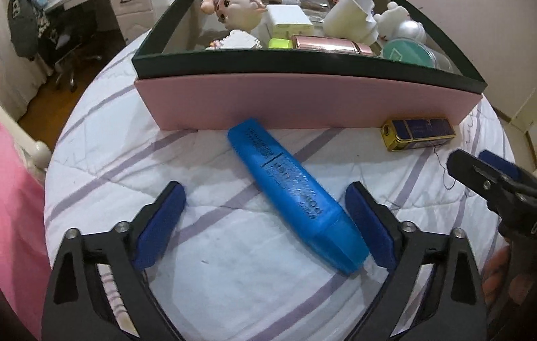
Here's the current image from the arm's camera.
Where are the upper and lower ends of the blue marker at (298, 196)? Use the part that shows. (236, 124) and (362, 265)
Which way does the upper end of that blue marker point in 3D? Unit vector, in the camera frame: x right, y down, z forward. x=-0.63, y=-0.74, z=0.25
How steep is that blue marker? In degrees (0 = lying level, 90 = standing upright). 2 degrees
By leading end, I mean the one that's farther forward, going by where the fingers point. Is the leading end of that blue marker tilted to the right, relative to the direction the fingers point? No
